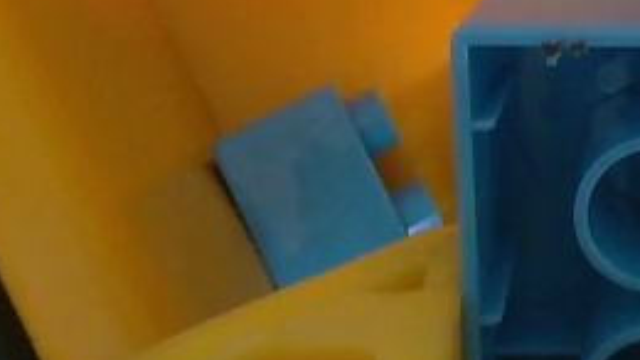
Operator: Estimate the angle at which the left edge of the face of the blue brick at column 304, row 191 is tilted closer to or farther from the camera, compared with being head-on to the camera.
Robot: Farther by 3 deg.
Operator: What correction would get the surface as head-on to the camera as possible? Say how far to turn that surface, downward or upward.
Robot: Turn it down by 3 deg.
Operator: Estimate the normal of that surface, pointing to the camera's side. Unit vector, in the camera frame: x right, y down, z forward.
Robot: [-0.03, -0.06, -1.00]
